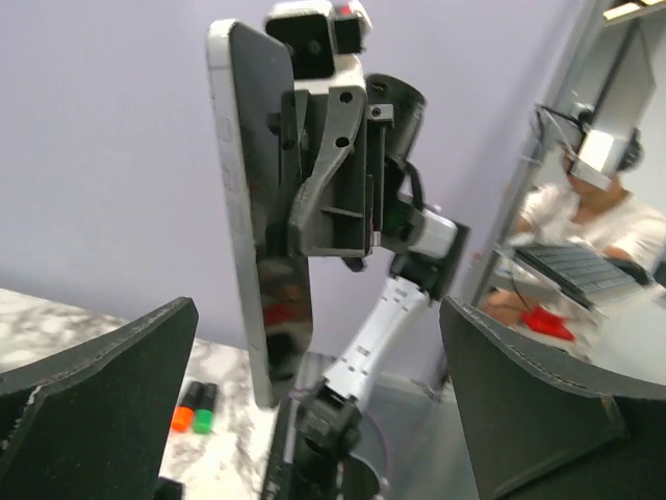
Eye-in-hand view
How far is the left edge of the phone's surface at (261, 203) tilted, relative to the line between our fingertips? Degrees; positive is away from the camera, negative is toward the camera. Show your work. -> Normal (right, down, forward): (0.97, 0.00, -0.24)
Line between the fingertips: (1.00, 0.00, -0.01)
Result: -77
